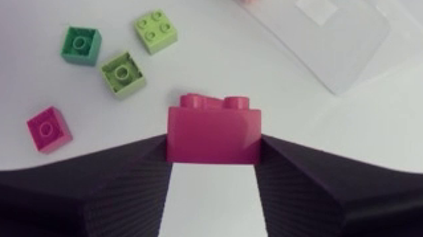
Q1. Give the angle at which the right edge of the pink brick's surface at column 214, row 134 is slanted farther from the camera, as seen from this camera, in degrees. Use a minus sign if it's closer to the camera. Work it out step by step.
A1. Normal (right, down, forward): [0.03, 0.22, -0.97]
Result: 2

